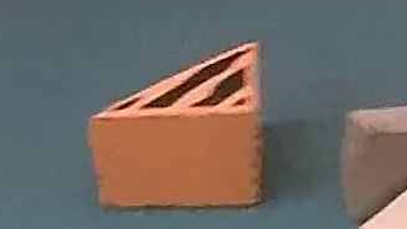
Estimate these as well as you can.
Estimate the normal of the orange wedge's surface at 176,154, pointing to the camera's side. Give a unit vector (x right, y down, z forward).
x=-0.06, y=0.50, z=-0.87
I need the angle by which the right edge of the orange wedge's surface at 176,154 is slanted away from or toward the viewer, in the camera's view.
6 degrees toward the viewer.
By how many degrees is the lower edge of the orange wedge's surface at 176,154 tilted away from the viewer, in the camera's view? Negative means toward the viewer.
33
